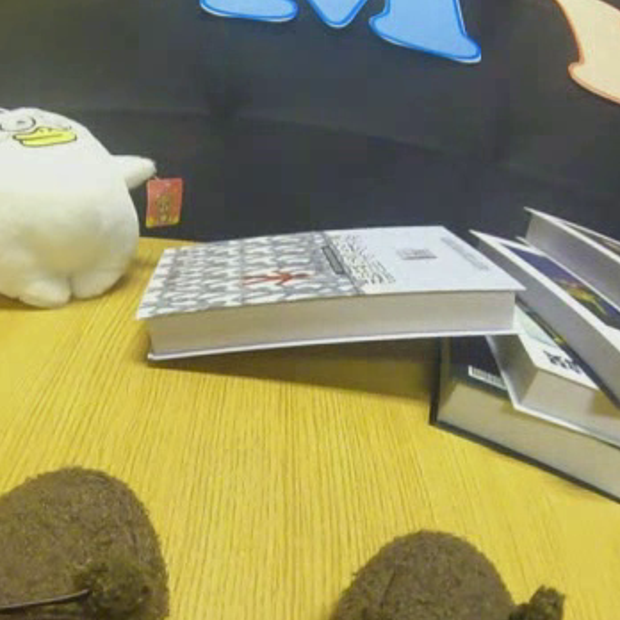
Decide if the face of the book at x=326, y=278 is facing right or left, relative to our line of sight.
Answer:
Left.
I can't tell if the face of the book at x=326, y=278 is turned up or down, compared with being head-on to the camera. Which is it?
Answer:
Up.
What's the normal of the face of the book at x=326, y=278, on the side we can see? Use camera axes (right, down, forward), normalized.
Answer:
[-0.10, -0.91, -0.41]
